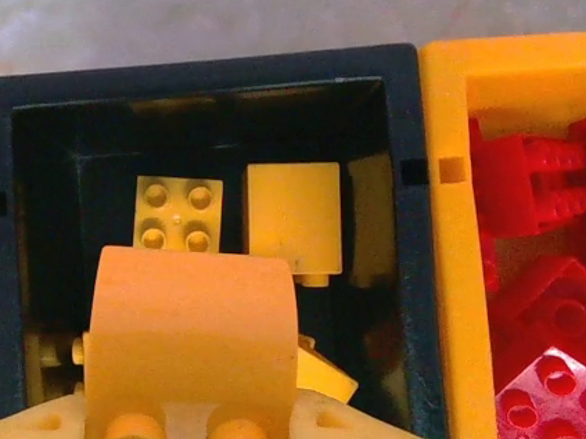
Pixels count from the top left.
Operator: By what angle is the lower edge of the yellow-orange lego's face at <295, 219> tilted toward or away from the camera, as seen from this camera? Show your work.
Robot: Normal (right, down, forward): (0.16, -0.02, -0.99)
Result: Toward by 1 degree.
